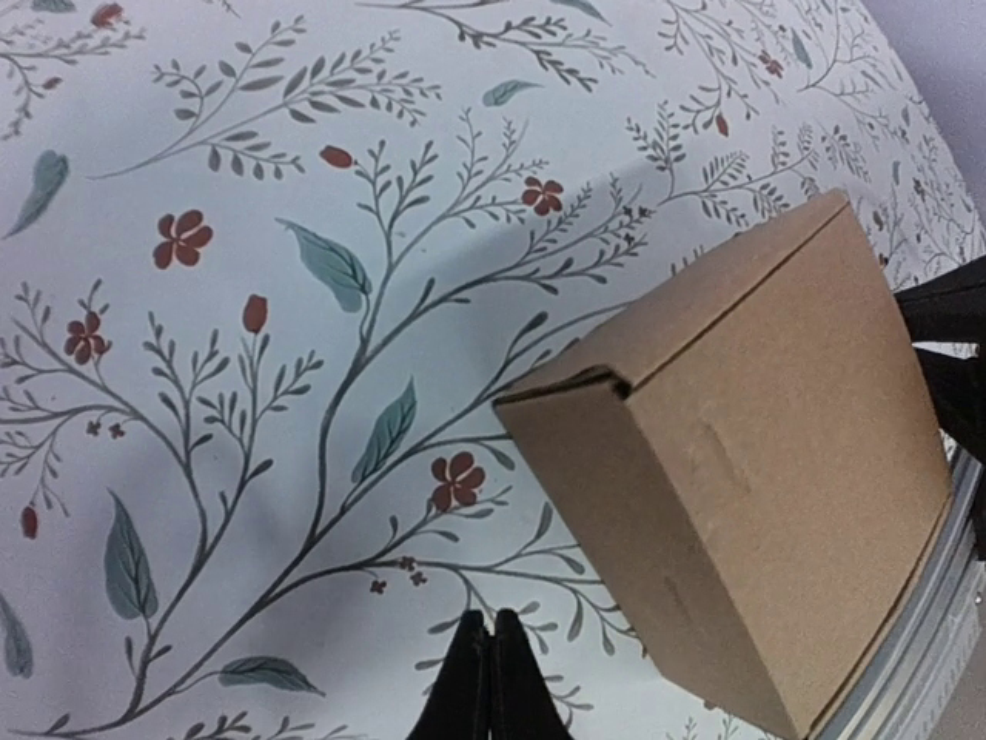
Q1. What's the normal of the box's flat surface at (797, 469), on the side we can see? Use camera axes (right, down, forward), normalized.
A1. [0.32, -0.14, -0.94]

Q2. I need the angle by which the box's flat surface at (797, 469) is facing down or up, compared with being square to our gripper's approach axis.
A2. 34 degrees up

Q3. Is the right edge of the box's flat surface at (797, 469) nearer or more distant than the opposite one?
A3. more distant

